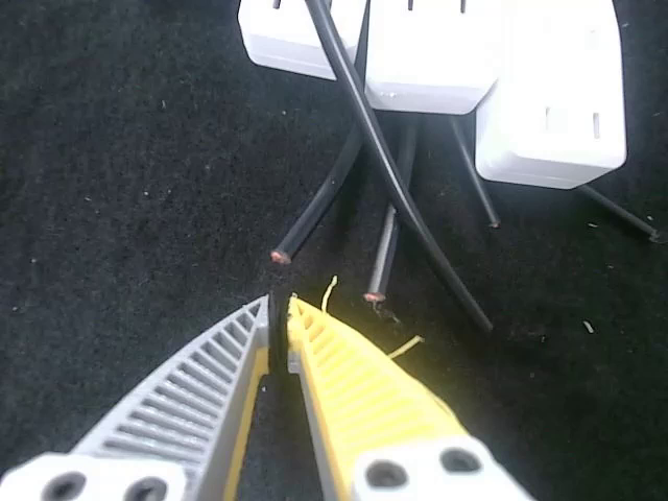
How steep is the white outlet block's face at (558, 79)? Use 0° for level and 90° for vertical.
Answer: 3 degrees
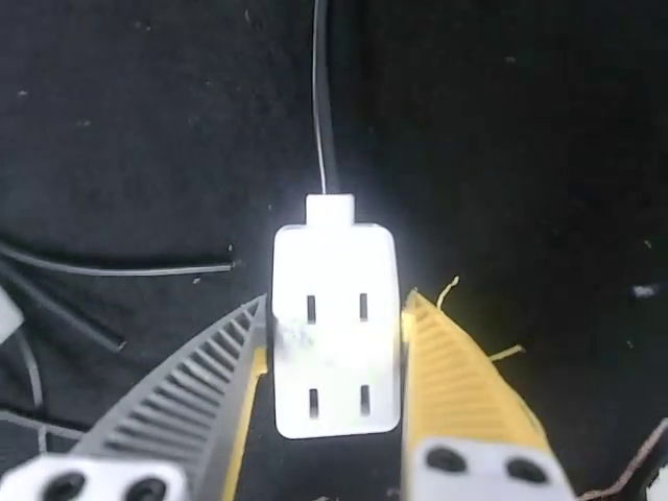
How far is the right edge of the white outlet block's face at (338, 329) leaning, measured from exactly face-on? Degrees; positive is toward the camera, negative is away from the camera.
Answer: -2
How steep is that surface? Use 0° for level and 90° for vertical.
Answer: 22 degrees
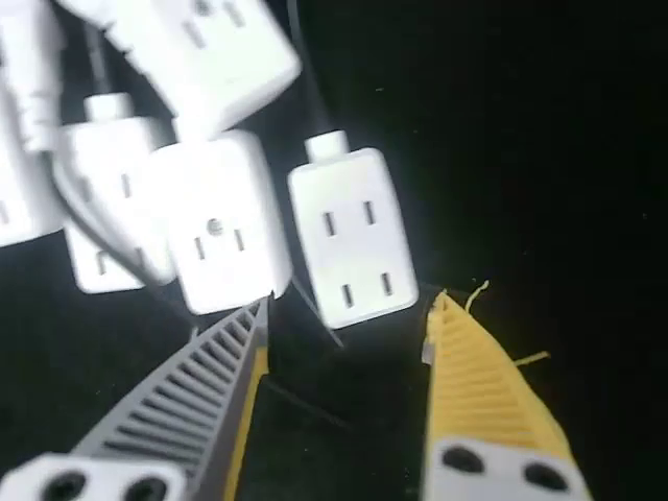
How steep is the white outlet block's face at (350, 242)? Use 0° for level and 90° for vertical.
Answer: 7 degrees
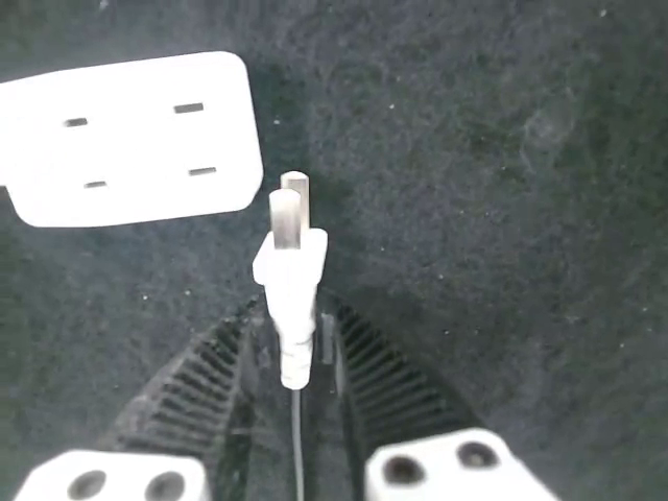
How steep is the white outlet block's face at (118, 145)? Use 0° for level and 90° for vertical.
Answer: 3 degrees
